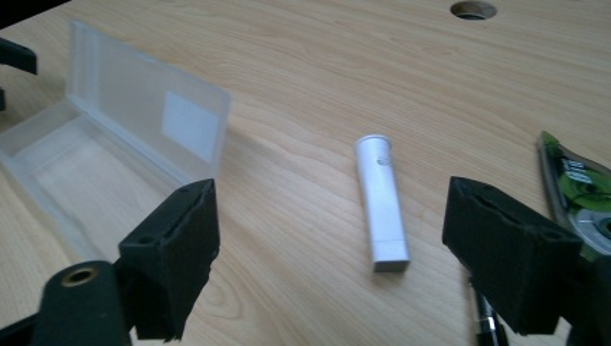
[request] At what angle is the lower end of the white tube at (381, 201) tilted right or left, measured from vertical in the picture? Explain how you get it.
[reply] Ends: lower (395, 272); upper (369, 135)
Result: Right by 11°.
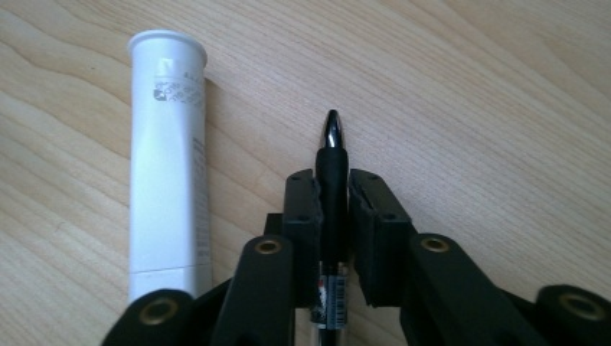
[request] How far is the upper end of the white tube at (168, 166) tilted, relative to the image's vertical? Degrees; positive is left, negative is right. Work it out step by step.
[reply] Ends: upper (171, 31); lower (167, 300)
Result: -1
